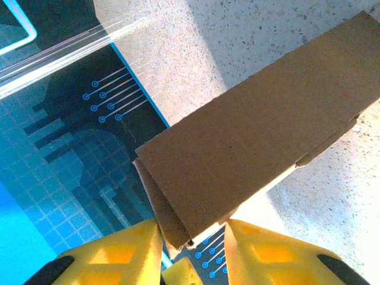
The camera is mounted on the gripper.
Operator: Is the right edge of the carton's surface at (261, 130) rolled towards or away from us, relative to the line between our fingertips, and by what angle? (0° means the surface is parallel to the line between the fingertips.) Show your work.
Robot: Normal (right, down, forward): x=0.00, y=-0.41, z=-0.91
Line between the fingertips: x=1.00, y=-0.01, z=-0.01
Result: away by 1°
